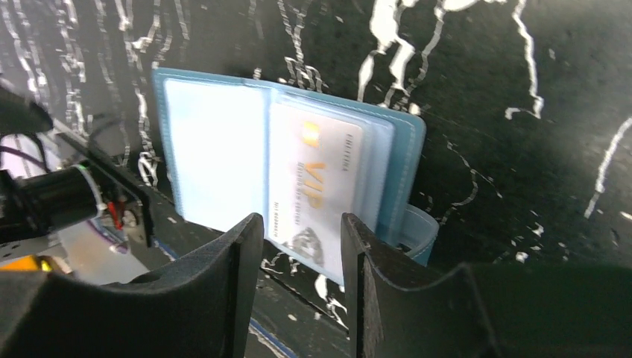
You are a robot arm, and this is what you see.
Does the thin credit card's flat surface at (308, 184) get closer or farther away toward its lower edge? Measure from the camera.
Farther away.

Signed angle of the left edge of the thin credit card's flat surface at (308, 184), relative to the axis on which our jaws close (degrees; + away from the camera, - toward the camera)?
34

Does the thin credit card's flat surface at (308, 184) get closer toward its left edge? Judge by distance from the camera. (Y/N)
N

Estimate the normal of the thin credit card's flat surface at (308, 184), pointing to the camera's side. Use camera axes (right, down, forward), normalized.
[-0.55, 0.34, -0.76]

